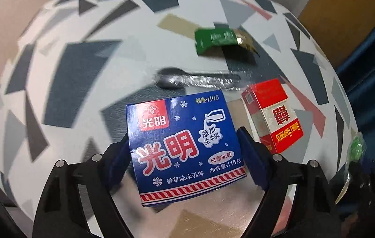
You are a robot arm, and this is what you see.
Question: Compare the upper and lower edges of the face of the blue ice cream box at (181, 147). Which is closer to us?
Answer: lower

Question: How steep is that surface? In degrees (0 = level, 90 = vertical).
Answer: 3 degrees

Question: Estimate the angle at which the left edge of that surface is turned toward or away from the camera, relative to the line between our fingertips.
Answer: 6 degrees toward

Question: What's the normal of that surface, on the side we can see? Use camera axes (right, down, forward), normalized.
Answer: (0.12, -0.34, -0.93)

